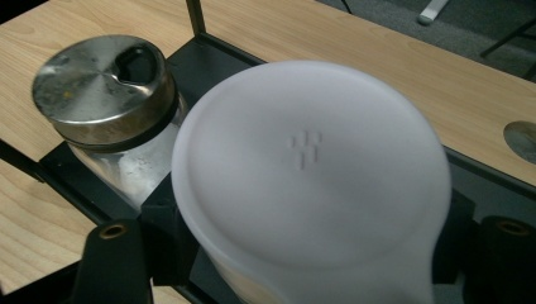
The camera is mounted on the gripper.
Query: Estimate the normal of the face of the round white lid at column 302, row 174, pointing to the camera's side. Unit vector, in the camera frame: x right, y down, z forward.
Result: [-0.02, -0.54, -0.84]
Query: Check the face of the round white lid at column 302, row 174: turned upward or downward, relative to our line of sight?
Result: Up.
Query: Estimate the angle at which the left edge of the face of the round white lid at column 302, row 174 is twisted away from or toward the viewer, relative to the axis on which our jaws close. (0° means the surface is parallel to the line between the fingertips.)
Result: Away by 2°.
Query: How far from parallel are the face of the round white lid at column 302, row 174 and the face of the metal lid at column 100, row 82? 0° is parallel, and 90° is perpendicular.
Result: 4°.
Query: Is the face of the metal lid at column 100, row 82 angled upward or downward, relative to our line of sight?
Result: Up.
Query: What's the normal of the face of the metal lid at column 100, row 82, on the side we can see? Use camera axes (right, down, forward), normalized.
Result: [0.04, -0.50, -0.86]
